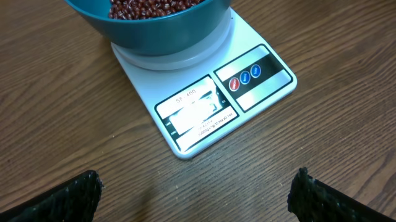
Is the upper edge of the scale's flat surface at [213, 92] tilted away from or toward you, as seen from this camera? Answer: away
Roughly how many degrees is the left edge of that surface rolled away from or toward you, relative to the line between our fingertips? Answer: 0 degrees
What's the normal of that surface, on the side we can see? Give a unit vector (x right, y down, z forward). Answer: (-0.01, -0.31, -0.95)
